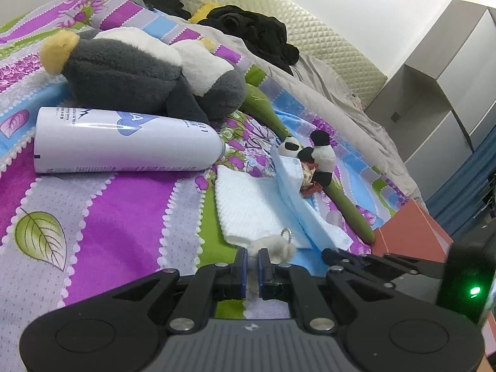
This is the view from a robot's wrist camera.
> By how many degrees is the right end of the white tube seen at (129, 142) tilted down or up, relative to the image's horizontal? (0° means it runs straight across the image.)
Down by 4°
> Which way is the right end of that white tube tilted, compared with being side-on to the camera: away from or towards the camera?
Away
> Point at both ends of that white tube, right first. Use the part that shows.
(227, 152) and (34, 139)
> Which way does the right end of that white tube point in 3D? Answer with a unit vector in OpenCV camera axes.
x=0.68, y=0.00, z=0.74
